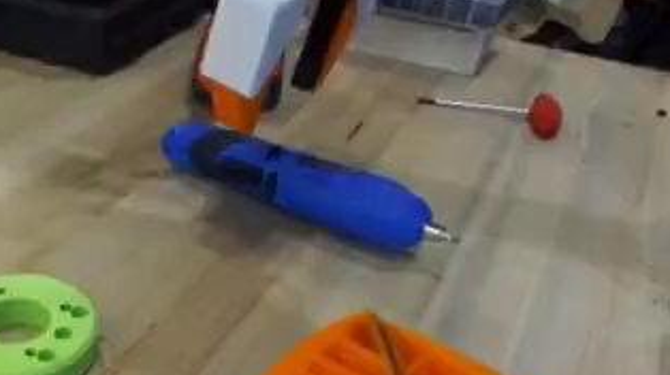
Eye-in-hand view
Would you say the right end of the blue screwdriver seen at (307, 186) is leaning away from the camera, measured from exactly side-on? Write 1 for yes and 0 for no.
0

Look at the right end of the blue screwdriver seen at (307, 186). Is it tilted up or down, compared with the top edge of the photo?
down

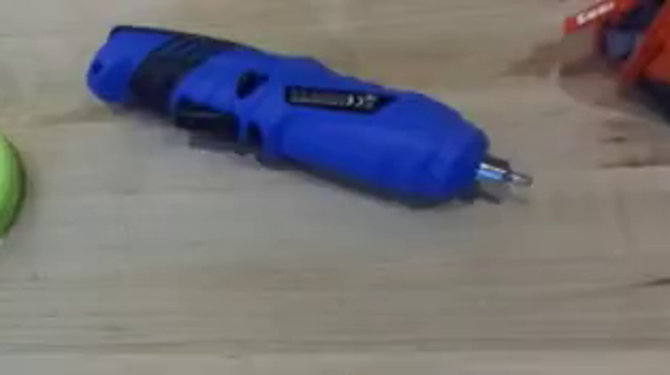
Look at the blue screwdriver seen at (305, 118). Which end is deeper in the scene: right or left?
left

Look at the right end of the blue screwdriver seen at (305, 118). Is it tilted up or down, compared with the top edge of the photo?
down

